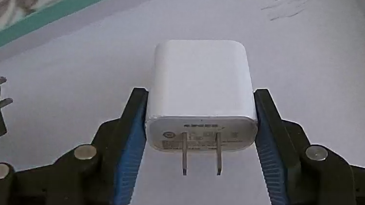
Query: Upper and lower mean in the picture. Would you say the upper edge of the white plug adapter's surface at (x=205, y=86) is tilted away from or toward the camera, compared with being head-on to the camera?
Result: Away.
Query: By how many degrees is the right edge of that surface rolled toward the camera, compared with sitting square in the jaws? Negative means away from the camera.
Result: 2
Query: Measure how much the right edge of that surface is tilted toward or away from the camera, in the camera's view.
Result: 0 degrees.
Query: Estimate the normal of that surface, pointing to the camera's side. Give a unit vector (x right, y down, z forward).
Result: [-0.06, -0.50, -0.87]
